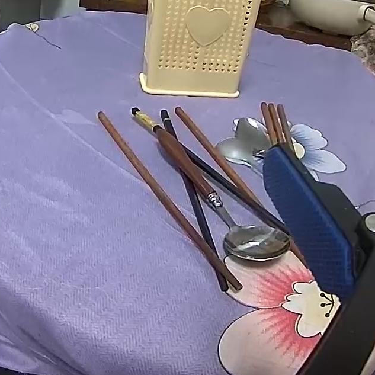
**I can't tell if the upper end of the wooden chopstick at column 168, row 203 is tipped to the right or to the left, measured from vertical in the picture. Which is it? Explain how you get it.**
Ends: upper column 98, row 112; lower column 239, row 290
Result: to the left

